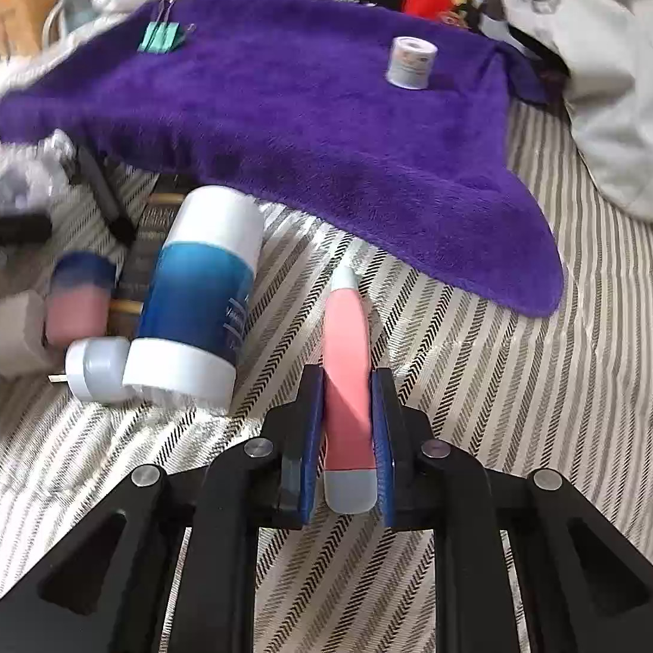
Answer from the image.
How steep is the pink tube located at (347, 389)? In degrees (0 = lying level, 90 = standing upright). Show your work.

Ends: lower (349, 514); upper (345, 262)
Axis, upper to lower (right, down, forward): (-0.01, 0.90, -0.44)
Up: (0.05, -0.41, -0.91)
Result: 2°.

